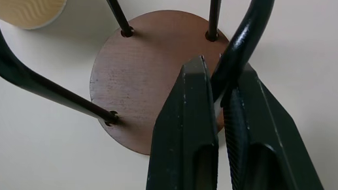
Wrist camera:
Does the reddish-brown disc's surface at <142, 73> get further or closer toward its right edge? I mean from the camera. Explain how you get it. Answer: Normal (right, down, forward): (-0.10, -0.20, -0.98)
Result: Closer
